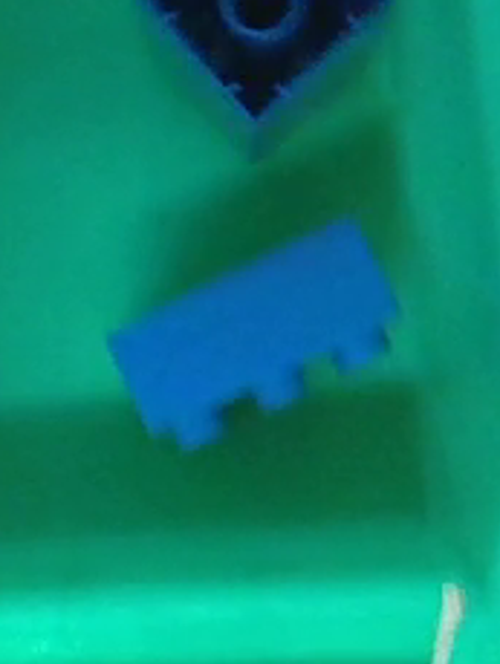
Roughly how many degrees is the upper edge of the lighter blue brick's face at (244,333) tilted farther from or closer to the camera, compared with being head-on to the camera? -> 4 deg farther
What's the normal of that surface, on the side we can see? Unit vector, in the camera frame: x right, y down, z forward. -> x=-0.03, y=-0.07, z=-1.00
